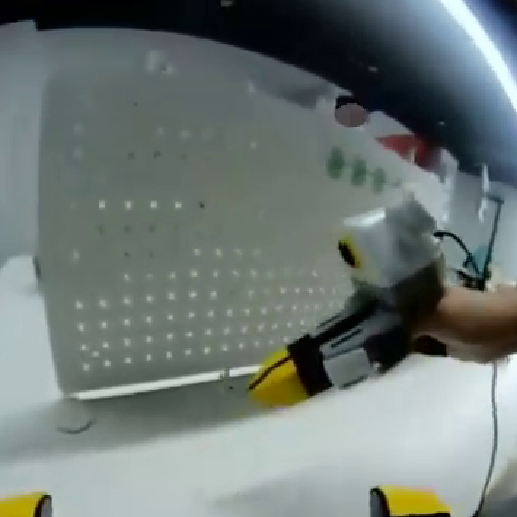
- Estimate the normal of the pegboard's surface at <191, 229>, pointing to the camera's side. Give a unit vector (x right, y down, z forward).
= x=0.52, y=0.27, z=-0.81
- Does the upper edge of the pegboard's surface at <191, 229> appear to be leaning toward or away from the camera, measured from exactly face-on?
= toward
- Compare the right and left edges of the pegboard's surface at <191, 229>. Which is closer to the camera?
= left
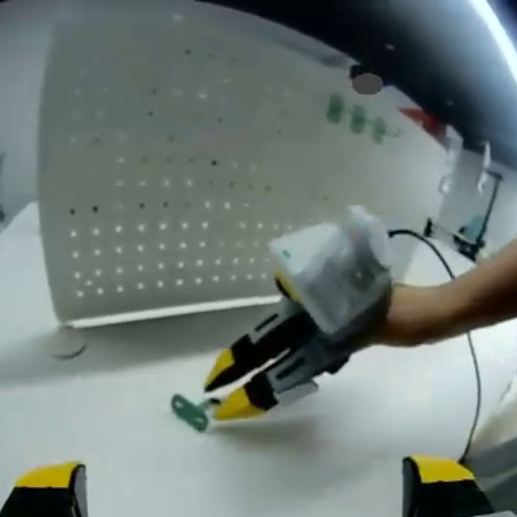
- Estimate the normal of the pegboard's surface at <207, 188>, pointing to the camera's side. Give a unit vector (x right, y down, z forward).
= x=0.48, y=0.43, z=-0.76
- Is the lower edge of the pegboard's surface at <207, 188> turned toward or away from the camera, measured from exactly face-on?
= away
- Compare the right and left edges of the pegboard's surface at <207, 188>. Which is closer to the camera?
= left
